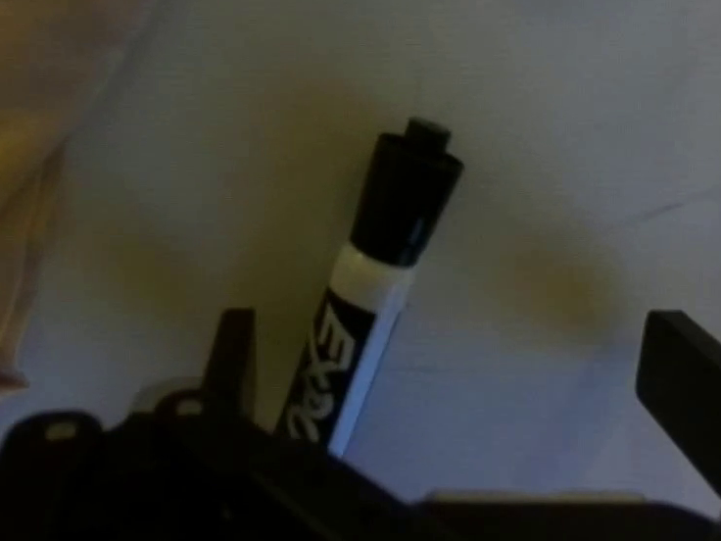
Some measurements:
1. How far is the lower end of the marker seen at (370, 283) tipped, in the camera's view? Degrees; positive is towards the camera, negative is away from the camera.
-25
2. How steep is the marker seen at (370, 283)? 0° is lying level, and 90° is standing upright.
0°
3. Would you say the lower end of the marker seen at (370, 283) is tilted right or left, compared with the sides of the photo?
Left
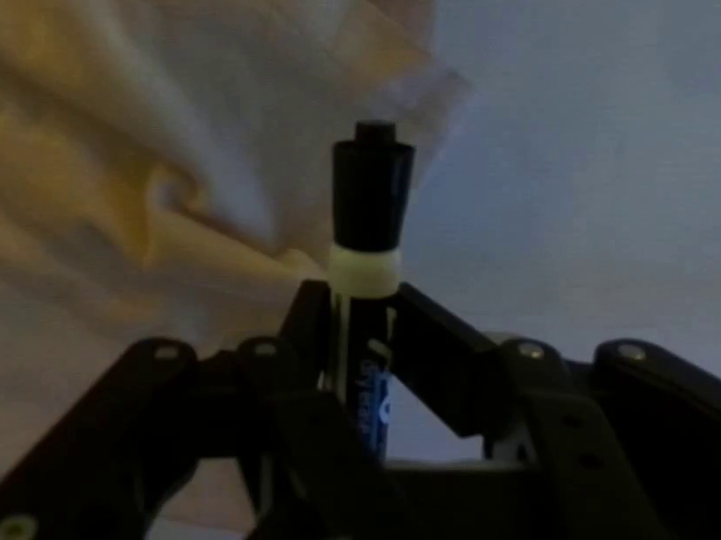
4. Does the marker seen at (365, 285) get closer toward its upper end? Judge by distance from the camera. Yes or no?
Yes
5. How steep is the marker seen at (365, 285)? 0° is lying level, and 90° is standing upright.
5°
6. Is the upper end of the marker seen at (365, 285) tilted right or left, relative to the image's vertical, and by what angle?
Right by 2°
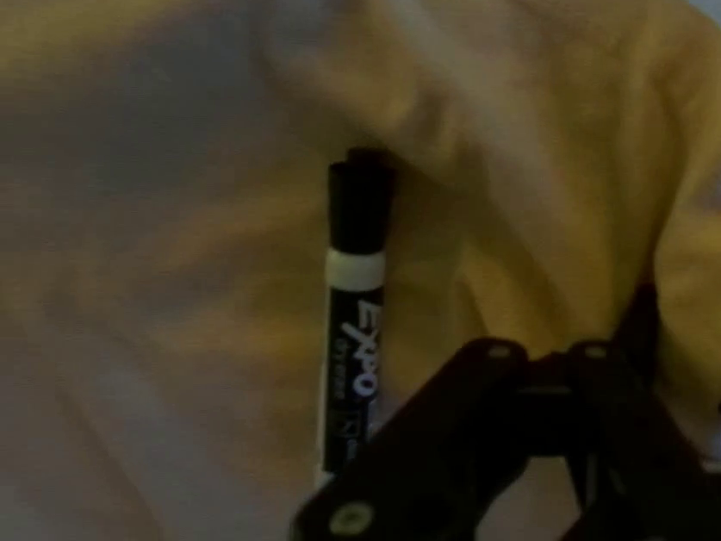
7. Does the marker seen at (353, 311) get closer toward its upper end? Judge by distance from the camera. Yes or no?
Yes
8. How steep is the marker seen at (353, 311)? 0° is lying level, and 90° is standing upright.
4°
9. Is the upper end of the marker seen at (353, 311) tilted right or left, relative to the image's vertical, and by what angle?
Right by 4°
